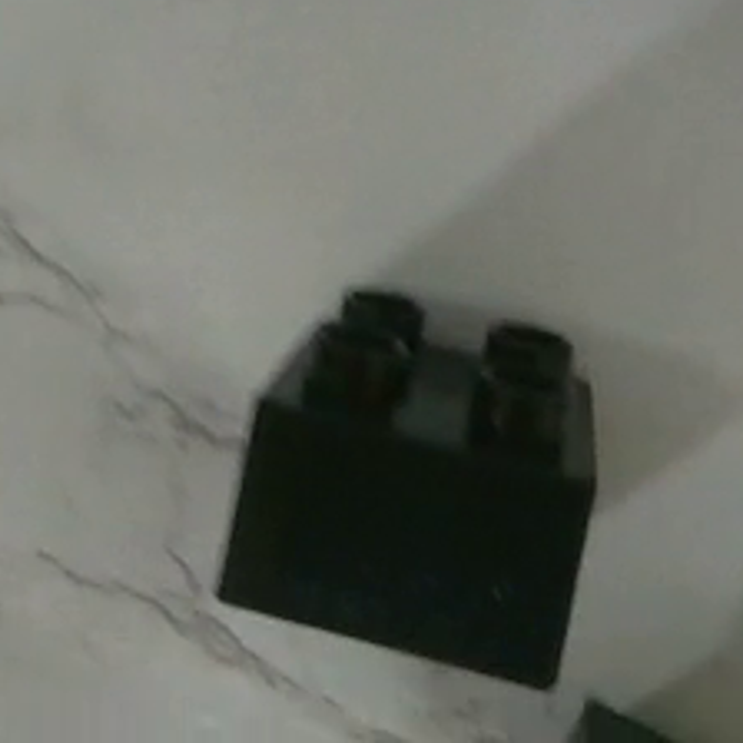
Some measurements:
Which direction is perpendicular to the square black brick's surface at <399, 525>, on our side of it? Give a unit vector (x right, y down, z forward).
(-0.16, 0.28, -0.95)
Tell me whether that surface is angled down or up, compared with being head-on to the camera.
Down.
